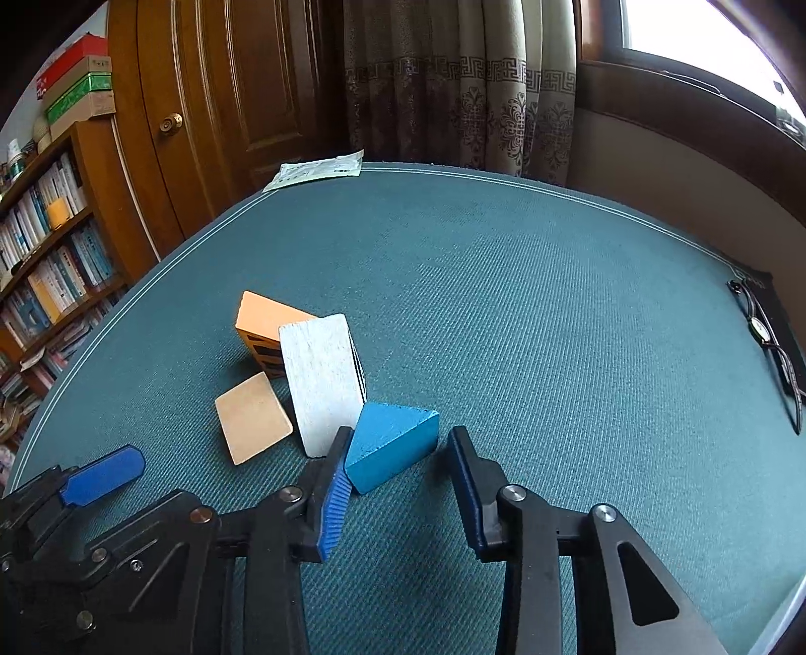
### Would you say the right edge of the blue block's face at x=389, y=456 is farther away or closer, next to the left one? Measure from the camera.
farther away

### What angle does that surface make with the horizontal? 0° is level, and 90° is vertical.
84°

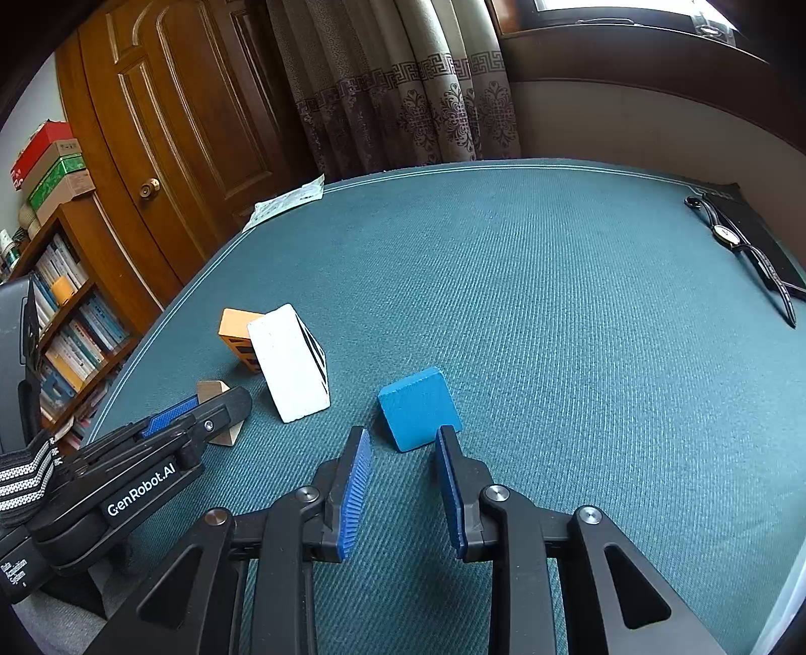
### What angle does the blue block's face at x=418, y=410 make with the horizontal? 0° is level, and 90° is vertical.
45°

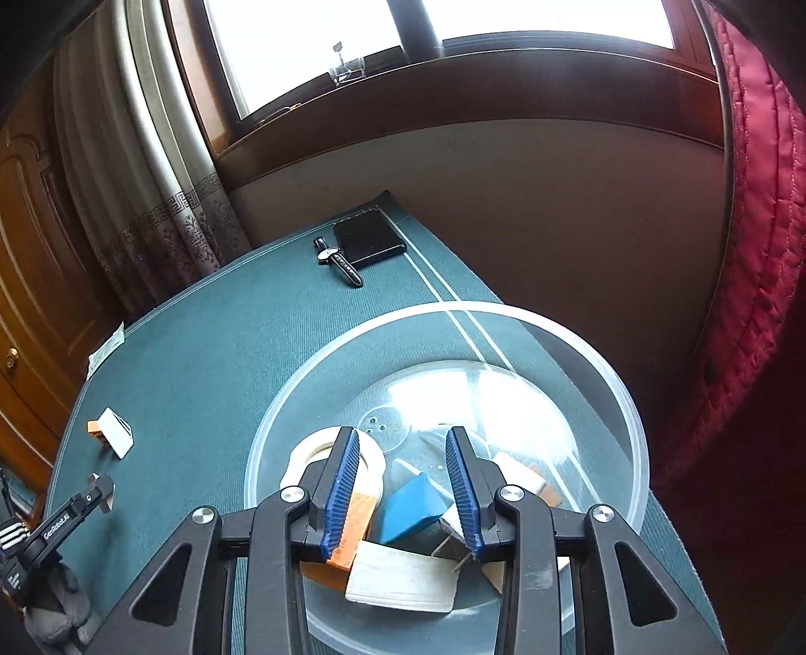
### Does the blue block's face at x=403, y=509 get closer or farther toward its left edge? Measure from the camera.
farther

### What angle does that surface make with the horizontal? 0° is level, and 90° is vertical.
22°

